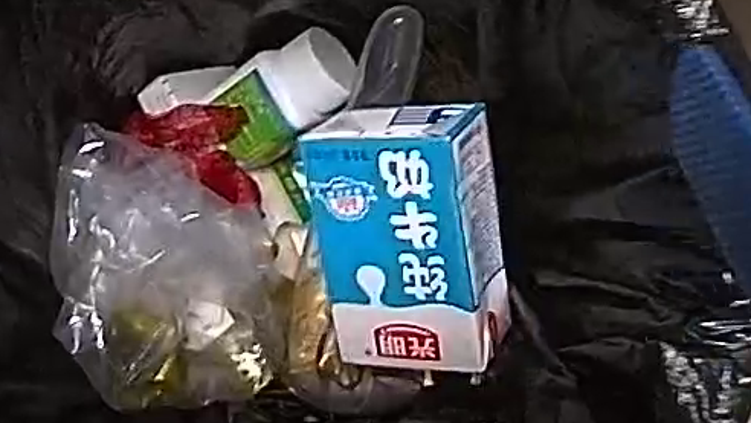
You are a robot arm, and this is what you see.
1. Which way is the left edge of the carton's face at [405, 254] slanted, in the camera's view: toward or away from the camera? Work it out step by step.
Normal (right, down, forward): (-0.32, 0.40, -0.86)
Result: Away.
